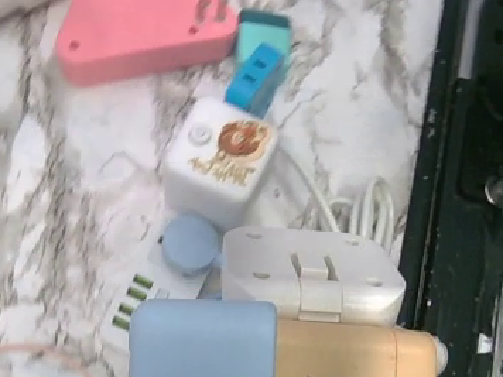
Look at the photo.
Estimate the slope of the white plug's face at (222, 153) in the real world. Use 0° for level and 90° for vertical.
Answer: 9 deg
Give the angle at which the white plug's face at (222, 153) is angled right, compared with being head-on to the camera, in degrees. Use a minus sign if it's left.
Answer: 0
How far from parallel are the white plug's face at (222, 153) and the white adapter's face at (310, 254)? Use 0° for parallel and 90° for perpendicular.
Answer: 49 deg
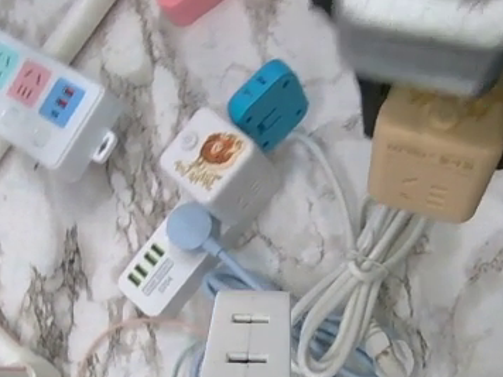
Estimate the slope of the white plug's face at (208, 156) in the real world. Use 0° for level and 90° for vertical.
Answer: 4 deg
